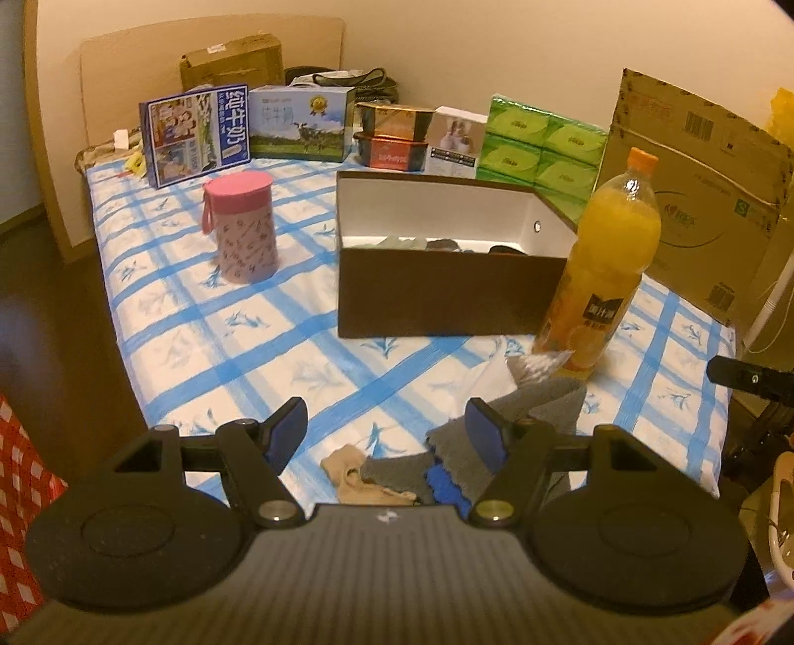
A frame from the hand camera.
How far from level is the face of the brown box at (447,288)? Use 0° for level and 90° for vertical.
90°
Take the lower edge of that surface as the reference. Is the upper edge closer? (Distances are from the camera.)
yes
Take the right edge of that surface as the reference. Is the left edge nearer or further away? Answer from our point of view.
nearer
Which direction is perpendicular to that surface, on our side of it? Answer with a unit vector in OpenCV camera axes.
[0.13, 0.67, -0.73]
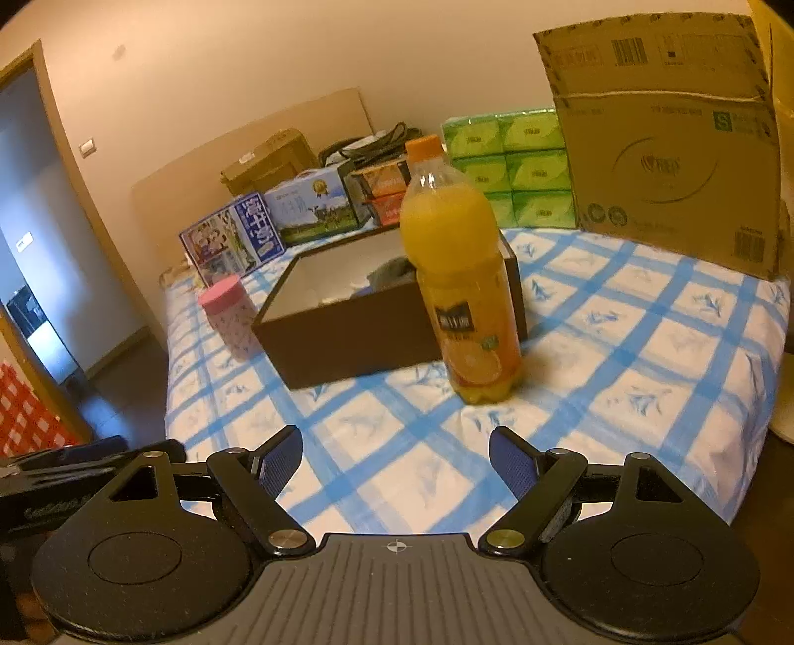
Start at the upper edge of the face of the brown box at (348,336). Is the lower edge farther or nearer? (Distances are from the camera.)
farther
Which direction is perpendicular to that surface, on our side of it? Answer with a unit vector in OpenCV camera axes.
[-0.04, 0.57, -0.82]
